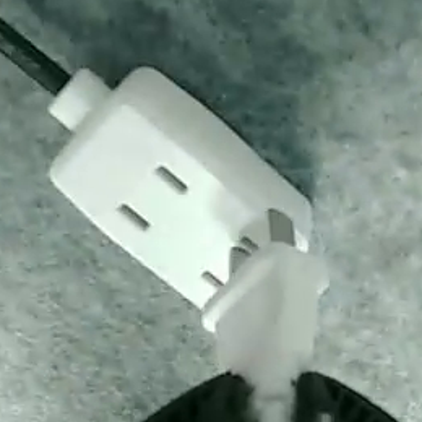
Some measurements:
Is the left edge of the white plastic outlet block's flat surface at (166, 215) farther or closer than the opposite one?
farther
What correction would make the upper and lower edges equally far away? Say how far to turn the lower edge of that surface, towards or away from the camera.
turn it 28° towards the camera
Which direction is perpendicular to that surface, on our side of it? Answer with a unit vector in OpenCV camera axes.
[-0.21, 0.44, -0.87]
